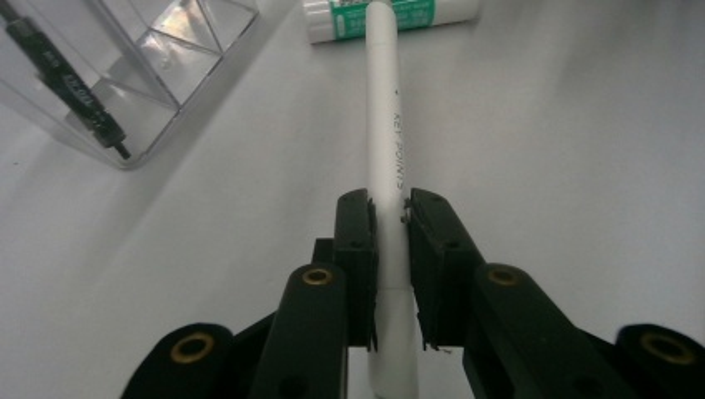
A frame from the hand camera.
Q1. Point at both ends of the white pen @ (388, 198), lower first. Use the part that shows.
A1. (399, 398) and (376, 0)

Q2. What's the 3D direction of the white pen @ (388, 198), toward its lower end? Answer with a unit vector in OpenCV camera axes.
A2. [0.02, 0.95, -0.30]

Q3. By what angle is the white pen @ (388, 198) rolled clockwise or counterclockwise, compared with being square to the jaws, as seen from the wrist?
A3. Counterclockwise by 2°.

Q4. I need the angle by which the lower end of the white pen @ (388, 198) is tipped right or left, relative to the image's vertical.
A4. Right by 3°.

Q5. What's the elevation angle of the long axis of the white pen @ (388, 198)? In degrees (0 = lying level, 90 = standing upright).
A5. 6°.

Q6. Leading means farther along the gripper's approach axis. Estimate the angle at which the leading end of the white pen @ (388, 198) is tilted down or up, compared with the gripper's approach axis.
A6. Up by 54°.

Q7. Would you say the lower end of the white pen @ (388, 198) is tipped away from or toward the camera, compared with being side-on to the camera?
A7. Toward.

